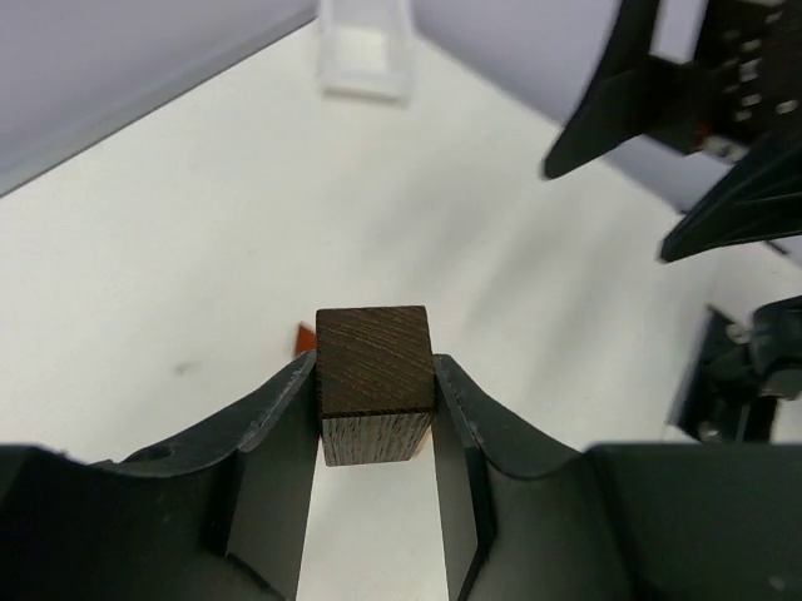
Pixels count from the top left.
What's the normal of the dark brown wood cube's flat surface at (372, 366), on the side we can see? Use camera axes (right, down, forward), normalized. x=0.04, y=-0.46, z=-0.88
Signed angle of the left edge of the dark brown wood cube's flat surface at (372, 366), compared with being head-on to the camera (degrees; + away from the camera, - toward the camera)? 0
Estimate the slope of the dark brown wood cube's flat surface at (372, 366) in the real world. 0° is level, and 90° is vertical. 12°
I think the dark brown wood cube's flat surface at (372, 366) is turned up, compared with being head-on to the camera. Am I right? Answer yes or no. yes
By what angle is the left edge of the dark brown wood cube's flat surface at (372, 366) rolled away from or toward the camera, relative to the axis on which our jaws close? 2° toward
